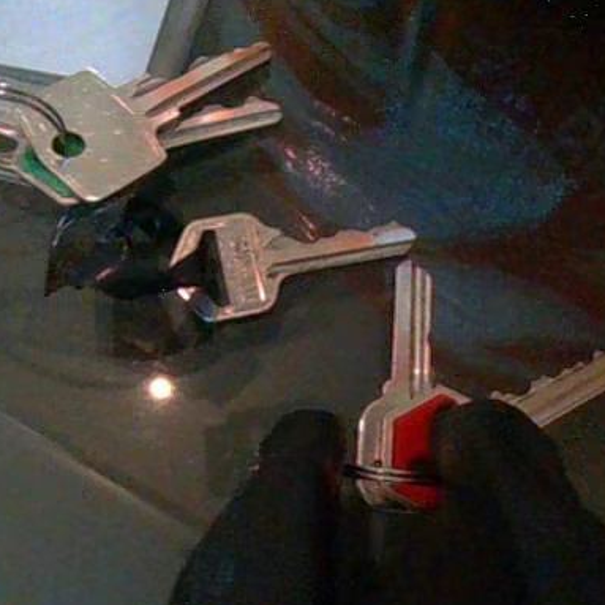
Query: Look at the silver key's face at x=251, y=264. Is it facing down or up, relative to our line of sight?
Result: Up
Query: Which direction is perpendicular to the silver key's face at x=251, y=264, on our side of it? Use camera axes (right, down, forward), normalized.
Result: [0.18, -0.42, -0.89]
